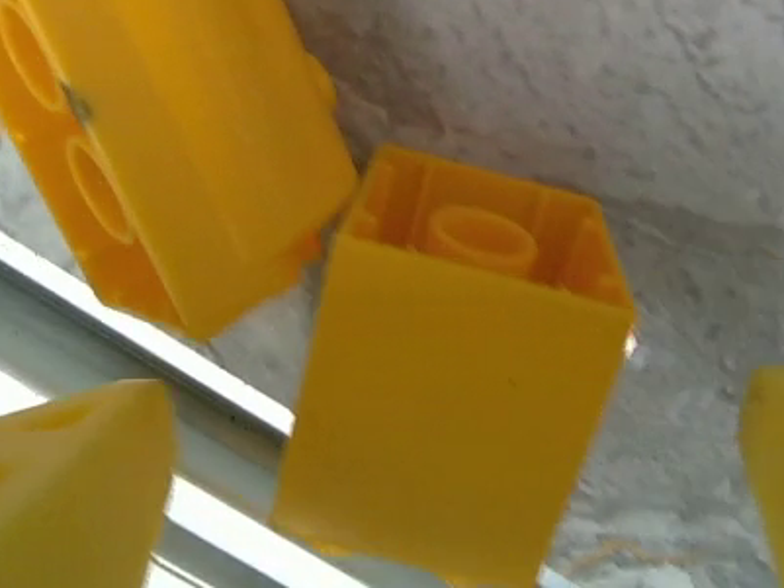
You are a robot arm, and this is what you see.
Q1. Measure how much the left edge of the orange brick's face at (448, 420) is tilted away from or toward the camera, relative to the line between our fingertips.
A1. 3° away.

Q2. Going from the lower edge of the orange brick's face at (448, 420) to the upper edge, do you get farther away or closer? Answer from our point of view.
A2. Closer.

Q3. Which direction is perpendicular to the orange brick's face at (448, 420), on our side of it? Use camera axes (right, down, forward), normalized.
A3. [-0.12, 0.47, -0.87]

